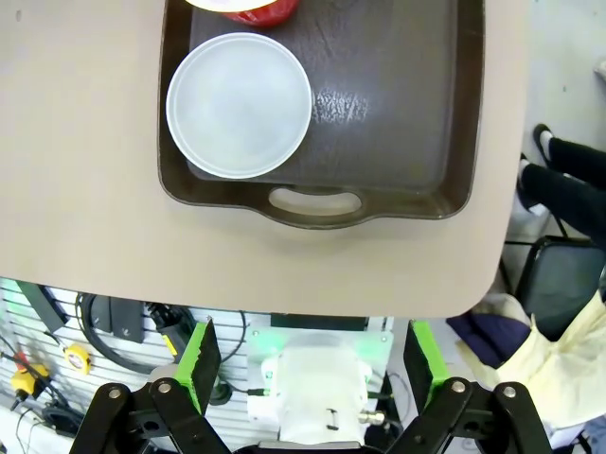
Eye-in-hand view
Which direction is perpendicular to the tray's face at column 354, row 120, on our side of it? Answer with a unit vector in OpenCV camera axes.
[-0.01, 0.32, -0.95]
